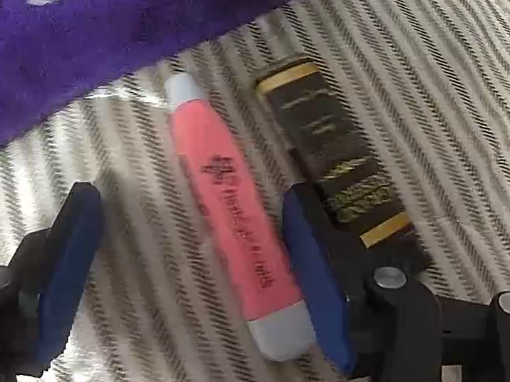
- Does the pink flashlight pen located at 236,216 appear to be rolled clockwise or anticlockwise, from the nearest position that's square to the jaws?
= anticlockwise
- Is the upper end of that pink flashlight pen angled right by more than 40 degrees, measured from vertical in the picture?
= nope
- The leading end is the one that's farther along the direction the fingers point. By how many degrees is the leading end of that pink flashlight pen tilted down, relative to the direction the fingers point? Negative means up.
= -45
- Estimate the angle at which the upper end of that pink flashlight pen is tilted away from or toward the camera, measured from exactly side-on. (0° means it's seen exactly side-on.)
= 10 degrees away
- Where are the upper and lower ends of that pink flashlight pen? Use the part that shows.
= 176,74 and 296,356
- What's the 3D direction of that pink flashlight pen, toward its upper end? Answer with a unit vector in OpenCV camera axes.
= [-0.40, -0.90, 0.19]
